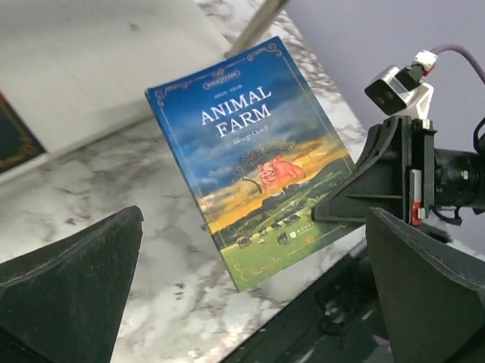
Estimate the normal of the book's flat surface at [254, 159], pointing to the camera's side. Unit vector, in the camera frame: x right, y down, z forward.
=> (0.03, -0.24, -0.97)
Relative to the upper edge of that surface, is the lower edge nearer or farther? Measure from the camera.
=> Nearer
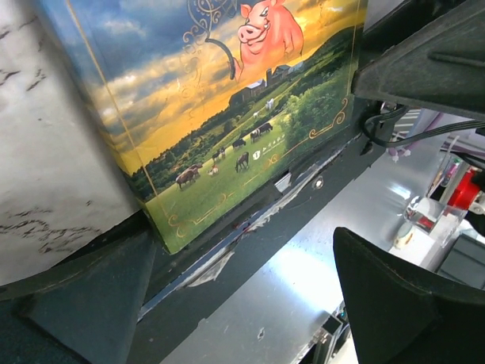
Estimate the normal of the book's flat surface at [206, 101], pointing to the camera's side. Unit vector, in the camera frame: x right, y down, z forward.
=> (0.67, 0.46, -0.58)
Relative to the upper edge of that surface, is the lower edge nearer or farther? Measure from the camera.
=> Farther
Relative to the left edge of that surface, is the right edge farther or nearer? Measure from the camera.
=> Farther
